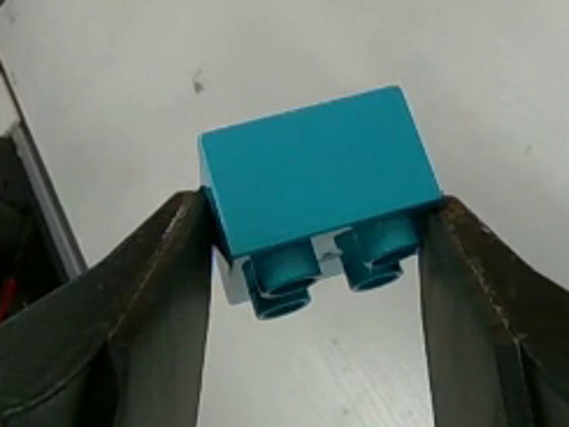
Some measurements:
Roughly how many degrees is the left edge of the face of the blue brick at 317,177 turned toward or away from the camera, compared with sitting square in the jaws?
3 deg toward the camera.

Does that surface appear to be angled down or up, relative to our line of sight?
Up.

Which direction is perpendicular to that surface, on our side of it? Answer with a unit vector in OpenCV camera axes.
x=0.01, y=-0.33, z=-0.94

